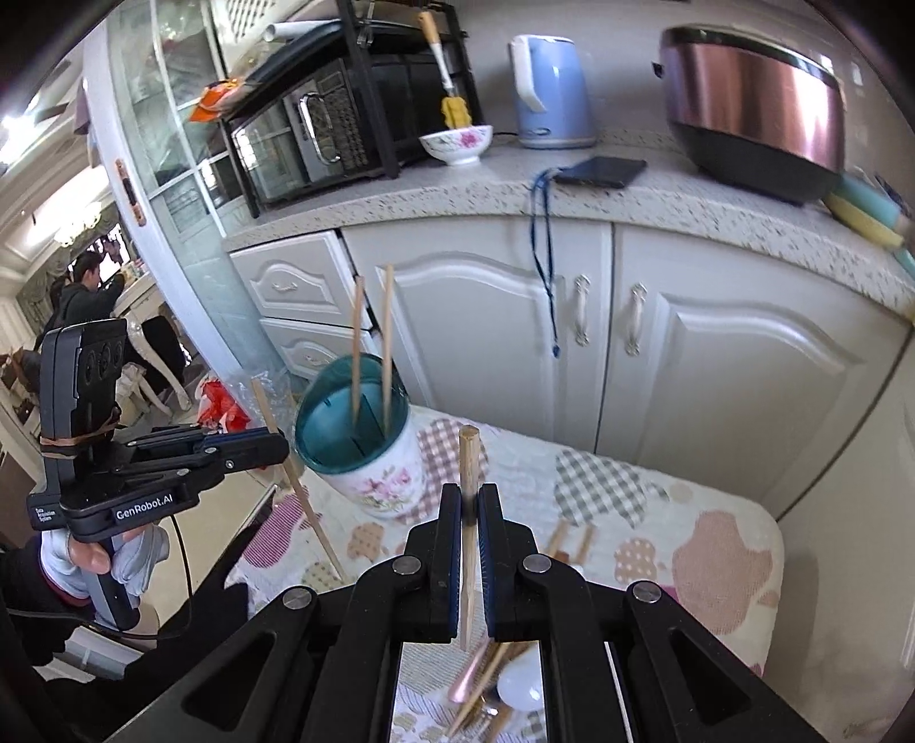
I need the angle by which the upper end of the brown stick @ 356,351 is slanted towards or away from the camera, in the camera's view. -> 12 degrees towards
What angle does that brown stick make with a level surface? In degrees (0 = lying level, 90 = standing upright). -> 59 degrees
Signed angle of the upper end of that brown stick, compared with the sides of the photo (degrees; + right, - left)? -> 1
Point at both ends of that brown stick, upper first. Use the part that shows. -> 359,275 and 356,428
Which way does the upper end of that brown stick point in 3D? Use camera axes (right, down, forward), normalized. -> (0.09, -0.97, -0.24)
